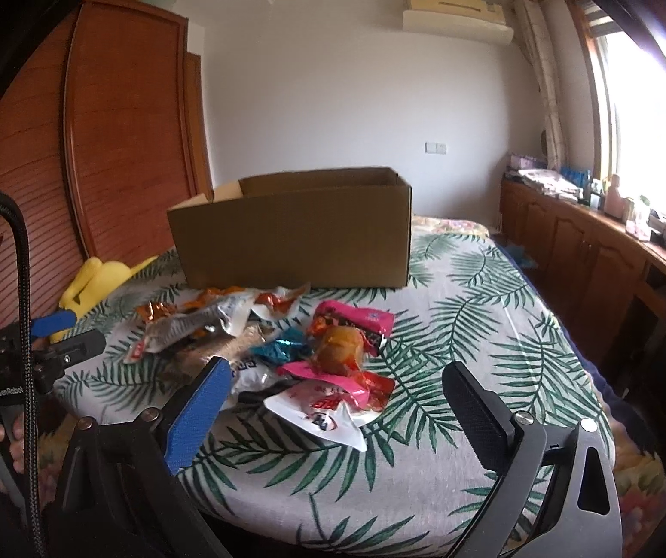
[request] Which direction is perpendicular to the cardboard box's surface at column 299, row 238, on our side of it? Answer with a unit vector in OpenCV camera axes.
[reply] (-0.08, 0.52, -0.85)
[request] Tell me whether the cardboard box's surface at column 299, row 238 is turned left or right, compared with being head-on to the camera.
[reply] left
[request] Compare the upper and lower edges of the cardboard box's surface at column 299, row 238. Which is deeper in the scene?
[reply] lower
